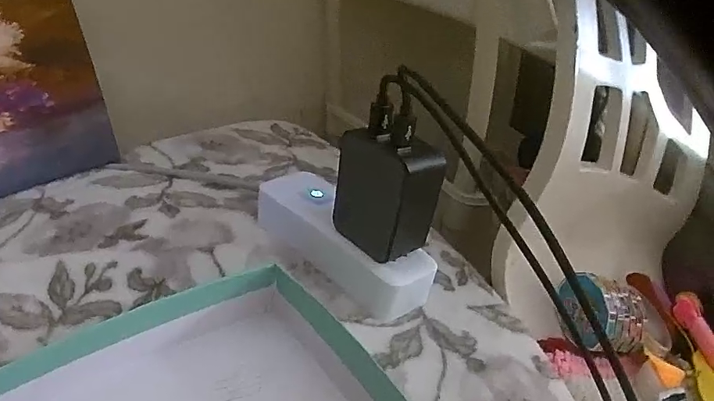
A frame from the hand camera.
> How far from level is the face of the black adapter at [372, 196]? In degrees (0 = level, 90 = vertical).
88°
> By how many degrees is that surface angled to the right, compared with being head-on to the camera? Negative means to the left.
-40
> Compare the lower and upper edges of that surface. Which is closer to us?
The upper edge
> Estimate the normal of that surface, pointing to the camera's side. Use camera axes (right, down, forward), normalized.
[-0.64, 0.28, -0.72]
